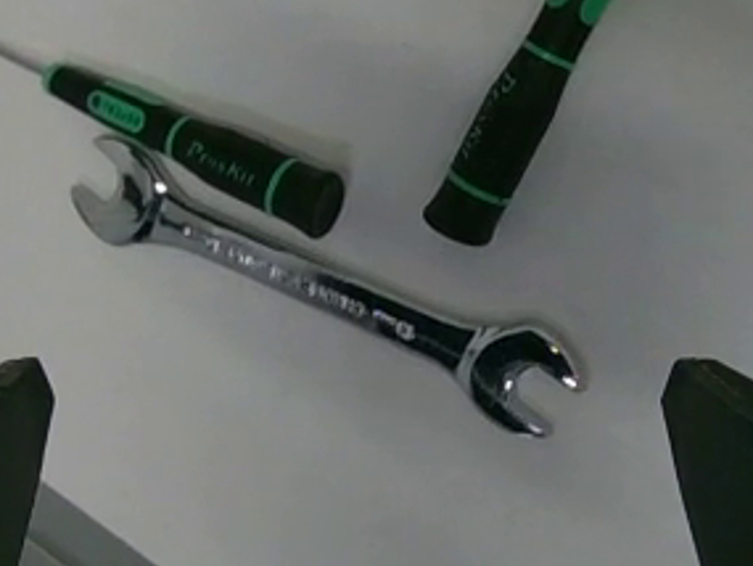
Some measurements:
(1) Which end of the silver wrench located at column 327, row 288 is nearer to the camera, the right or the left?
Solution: right
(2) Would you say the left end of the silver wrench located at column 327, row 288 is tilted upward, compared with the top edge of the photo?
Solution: yes
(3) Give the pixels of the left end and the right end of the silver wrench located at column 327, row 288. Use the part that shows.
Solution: column 80, row 175 and column 574, row 400
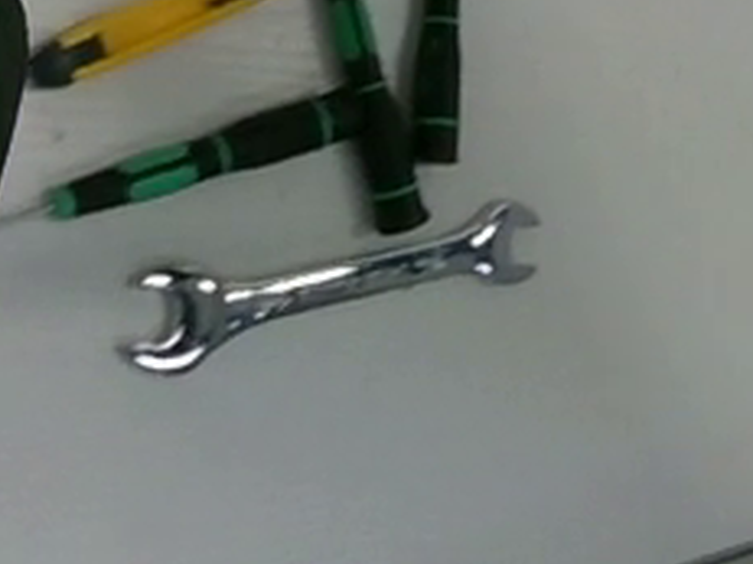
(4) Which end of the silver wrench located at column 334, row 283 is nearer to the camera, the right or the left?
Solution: left
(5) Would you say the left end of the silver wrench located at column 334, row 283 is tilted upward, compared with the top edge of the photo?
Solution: no
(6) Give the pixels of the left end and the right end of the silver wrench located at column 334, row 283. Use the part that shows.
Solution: column 118, row 335 and column 540, row 233
